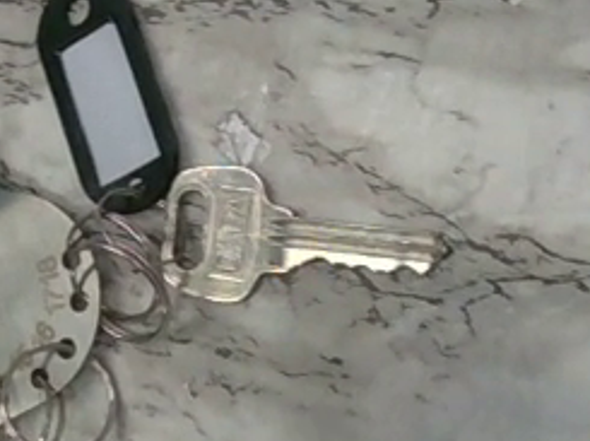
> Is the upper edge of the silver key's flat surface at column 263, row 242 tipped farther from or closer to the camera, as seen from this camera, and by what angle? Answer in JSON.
{"direction": "farther", "degrees": 4}
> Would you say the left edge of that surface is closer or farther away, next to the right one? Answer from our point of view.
Farther away
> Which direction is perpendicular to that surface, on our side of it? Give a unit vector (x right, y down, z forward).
(-0.31, -0.08, -0.95)
